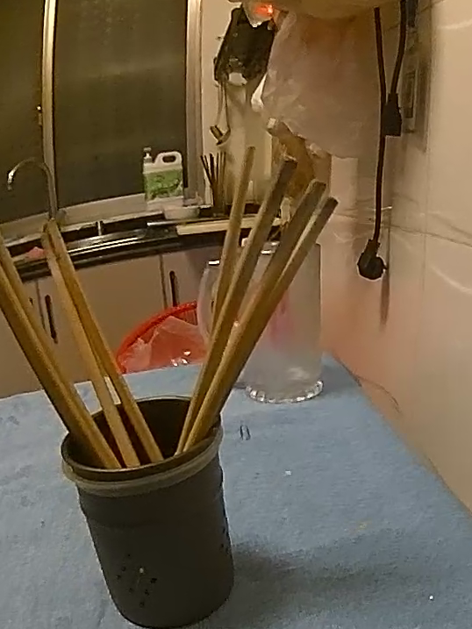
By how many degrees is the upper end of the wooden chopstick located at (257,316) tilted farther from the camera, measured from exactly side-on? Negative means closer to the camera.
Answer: -5
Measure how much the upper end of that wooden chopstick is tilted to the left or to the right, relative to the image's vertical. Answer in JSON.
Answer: {"direction": "right", "degrees": 28}
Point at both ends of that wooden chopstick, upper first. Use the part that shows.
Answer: (331,187) and (191,451)
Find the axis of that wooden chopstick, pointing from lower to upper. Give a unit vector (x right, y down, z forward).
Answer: [0.44, -0.89, -0.09]
